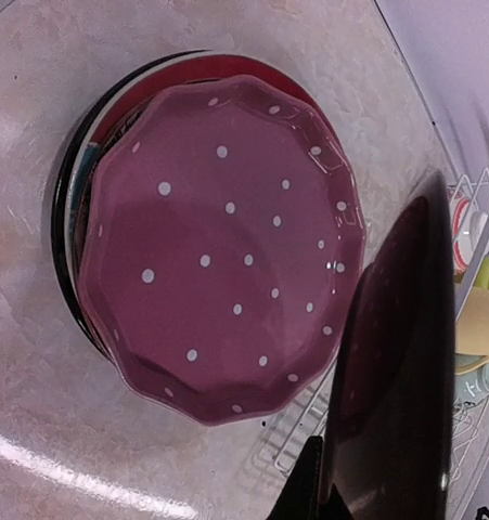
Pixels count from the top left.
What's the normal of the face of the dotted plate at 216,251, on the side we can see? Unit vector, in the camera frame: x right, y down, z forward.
x=0.58, y=0.08, z=-0.81
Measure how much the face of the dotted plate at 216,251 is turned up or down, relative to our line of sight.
down by 4°
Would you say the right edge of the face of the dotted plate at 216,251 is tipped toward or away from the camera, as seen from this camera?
away
